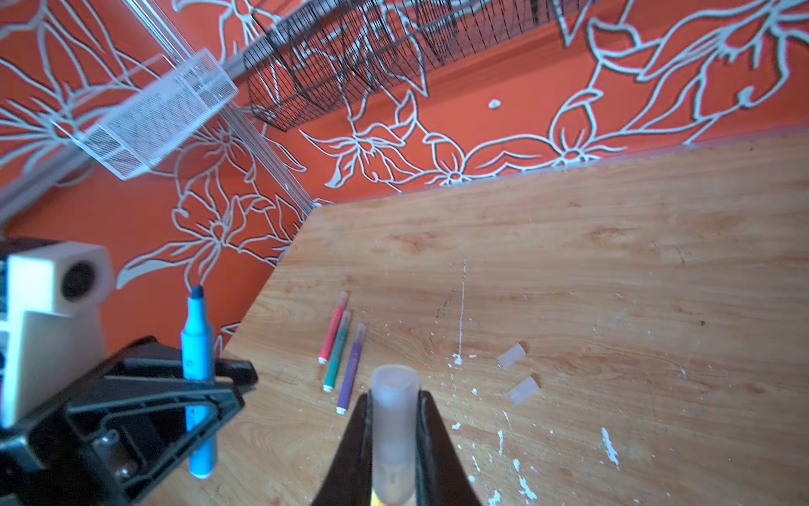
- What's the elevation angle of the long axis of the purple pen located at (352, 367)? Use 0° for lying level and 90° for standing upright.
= 1 deg.
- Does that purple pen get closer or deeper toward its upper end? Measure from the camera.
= Deeper.
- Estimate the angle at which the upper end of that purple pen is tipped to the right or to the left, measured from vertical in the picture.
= Right by 14 deg.
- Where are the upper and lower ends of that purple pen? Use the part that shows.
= (362, 324) and (340, 414)
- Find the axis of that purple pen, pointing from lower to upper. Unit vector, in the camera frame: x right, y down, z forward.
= x=0.14, y=-0.75, z=0.64
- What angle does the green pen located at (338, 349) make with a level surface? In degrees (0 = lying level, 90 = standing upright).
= 2 deg.
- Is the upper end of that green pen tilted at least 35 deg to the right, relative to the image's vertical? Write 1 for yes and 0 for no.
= 0
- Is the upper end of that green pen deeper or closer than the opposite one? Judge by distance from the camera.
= Deeper.
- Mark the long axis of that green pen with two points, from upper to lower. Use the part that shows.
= (347, 310) and (327, 392)
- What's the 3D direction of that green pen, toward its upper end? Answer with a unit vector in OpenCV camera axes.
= x=0.09, y=-0.73, z=0.68
